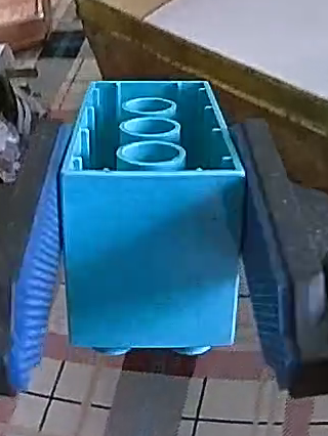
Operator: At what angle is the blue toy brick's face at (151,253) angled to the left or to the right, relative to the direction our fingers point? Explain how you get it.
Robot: Normal (right, down, forward): (0.07, 0.49, -0.87)
Fingers: (-0.03, -0.60, 0.80)
Result: to the right by 2°
